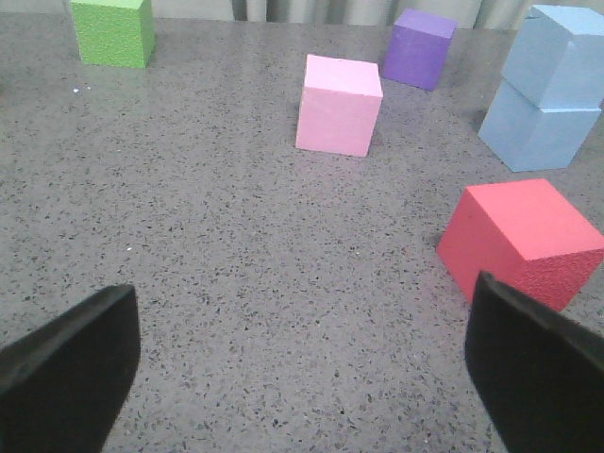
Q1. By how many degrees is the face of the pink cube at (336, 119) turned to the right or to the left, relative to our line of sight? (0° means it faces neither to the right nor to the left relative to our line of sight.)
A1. Left by 1 degree.

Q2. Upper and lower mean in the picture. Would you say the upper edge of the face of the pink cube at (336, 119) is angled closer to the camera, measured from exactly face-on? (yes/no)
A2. Yes.

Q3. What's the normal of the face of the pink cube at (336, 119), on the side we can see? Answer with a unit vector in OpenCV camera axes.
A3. x=-0.07, y=0.69, z=-0.72

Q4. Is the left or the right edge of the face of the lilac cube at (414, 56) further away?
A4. Left.

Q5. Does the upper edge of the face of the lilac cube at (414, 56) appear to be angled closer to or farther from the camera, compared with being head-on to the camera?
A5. Closer.

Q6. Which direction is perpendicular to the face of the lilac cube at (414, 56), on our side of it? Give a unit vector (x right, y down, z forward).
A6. x=-0.39, y=0.61, z=-0.69

